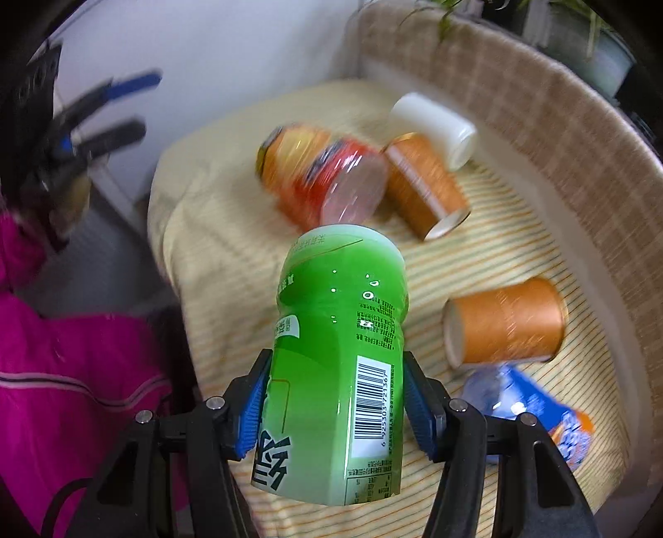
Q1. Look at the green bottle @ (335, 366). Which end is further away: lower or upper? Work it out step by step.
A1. Ends: lower (322, 504); upper (346, 224)
Axis, upper to lower (right, down, forward): (-0.09, 0.82, -0.56)
Result: upper

